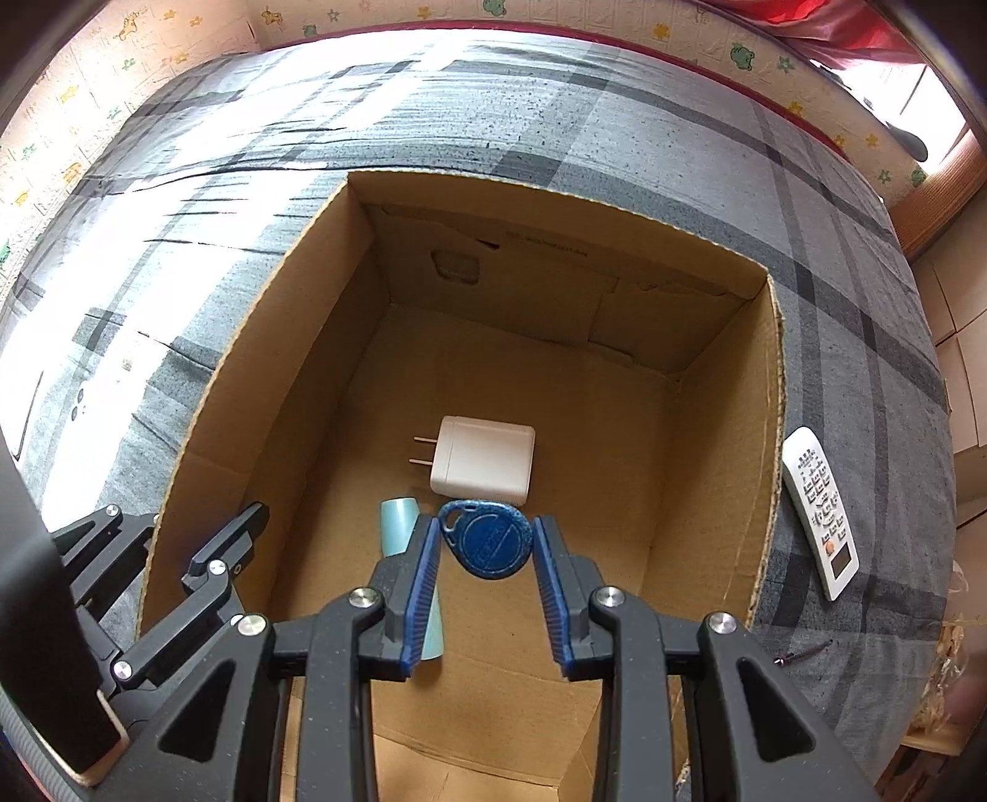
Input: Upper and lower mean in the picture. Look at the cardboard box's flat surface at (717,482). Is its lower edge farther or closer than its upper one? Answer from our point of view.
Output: closer
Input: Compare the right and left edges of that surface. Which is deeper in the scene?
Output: left
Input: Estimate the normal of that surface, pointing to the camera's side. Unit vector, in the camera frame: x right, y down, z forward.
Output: x=-0.96, y=-0.27, z=0.13
